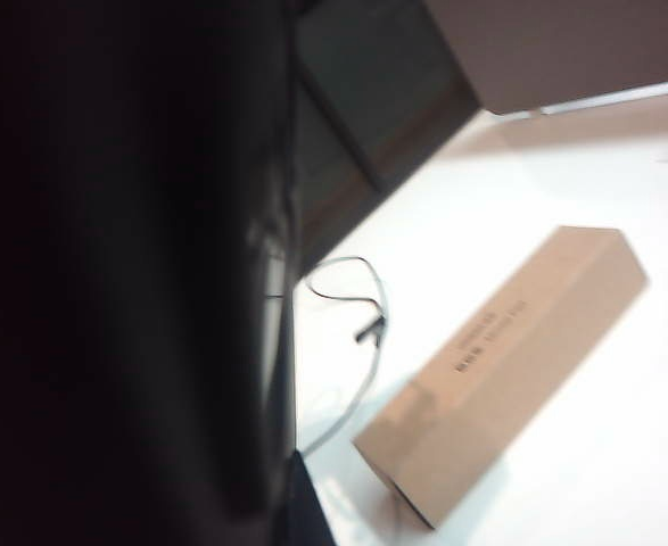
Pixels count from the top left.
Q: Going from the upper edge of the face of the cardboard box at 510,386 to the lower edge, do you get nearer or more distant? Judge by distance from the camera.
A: more distant
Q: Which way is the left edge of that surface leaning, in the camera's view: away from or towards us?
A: towards
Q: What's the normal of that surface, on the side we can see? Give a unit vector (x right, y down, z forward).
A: x=0.40, y=0.10, z=-0.91
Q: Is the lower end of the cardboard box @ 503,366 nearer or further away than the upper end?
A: nearer
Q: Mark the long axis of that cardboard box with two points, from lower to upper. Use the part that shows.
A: 394,492 and 620,233
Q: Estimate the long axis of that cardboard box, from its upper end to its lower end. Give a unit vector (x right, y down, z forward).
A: x=-0.69, y=0.68, z=-0.23
